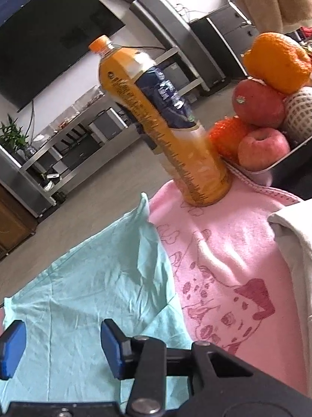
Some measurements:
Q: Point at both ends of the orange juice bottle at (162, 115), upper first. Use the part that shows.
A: (97, 38) and (216, 202)
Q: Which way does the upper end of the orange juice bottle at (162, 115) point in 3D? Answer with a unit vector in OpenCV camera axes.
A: (-0.53, -0.73, -0.43)
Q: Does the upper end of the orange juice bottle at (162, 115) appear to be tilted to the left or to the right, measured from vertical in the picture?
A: Left.
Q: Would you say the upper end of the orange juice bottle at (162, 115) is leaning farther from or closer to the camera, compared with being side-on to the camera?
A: Closer.
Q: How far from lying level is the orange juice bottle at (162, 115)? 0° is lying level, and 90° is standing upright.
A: 88 deg.
